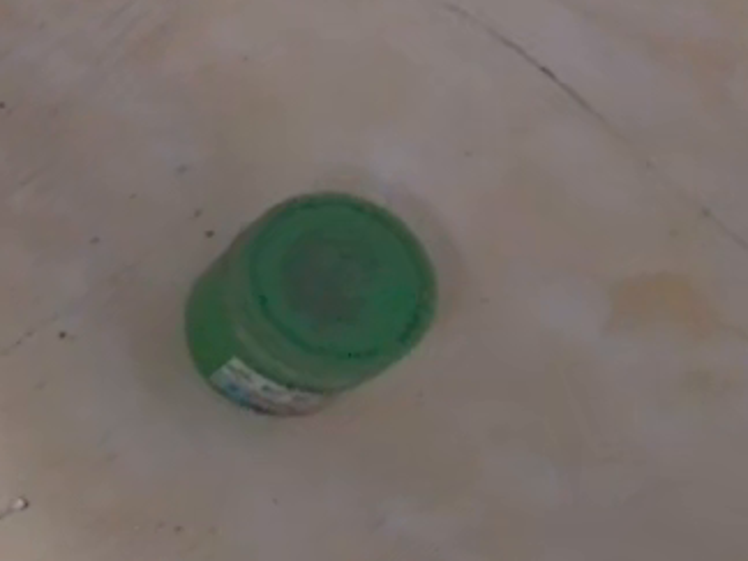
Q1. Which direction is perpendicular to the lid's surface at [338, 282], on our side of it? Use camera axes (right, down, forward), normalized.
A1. x=0.31, y=-0.27, z=-0.91

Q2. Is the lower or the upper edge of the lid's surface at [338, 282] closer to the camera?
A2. The lower edge.

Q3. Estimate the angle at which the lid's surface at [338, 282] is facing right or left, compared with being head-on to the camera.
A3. Right by 18°.

